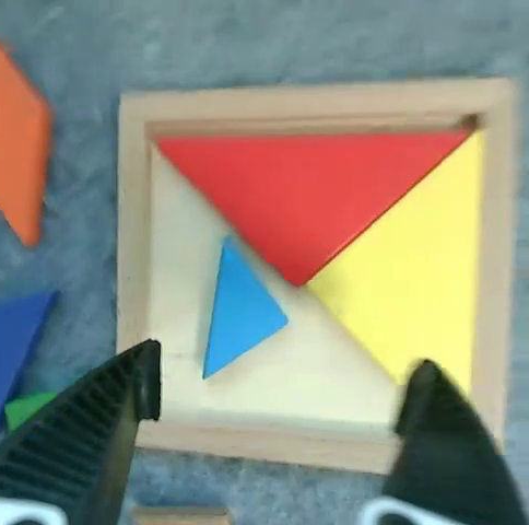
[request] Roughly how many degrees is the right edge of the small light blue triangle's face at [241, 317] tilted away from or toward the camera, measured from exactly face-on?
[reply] toward the camera by 6°
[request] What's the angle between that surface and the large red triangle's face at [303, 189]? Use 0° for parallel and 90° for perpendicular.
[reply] 1°
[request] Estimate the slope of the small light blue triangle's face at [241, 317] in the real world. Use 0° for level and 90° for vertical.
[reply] 2°
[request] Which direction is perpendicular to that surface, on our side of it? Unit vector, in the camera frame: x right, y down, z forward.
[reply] [-0.05, 0.01, -1.00]
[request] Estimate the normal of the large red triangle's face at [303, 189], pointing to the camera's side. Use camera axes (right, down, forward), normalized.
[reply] [-0.06, 0.02, -1.00]
